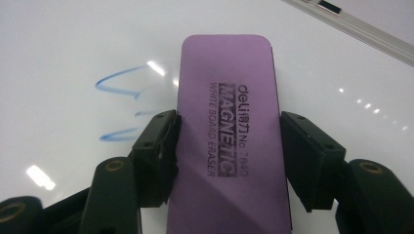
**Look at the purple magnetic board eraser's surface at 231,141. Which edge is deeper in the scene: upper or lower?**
The upper edge

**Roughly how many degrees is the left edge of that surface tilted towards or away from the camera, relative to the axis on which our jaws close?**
3° away from the camera

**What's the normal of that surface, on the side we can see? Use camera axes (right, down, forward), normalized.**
x=-0.04, y=-0.33, z=-0.94

